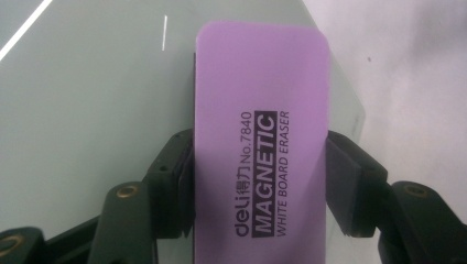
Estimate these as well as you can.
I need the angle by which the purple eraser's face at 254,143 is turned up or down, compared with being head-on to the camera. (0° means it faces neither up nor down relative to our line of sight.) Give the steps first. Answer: Normal (right, down, forward): x=0.09, y=-0.07, z=-0.99
Result: 1° up
